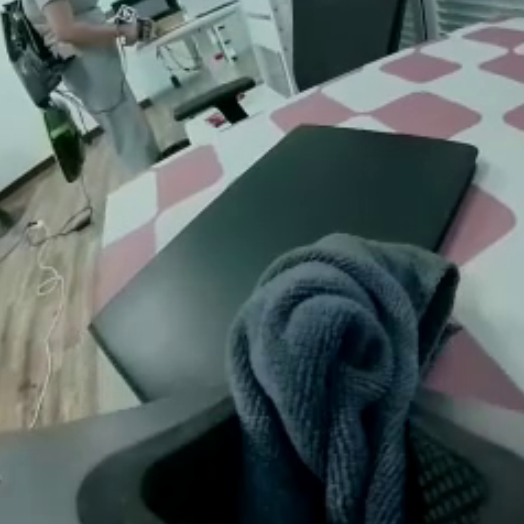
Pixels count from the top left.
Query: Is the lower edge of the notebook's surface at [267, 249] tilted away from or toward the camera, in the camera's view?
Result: toward the camera
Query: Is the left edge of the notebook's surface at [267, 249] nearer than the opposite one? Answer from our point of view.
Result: no
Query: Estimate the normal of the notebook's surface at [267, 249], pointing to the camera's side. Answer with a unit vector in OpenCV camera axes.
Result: x=-0.38, y=-0.61, z=-0.70
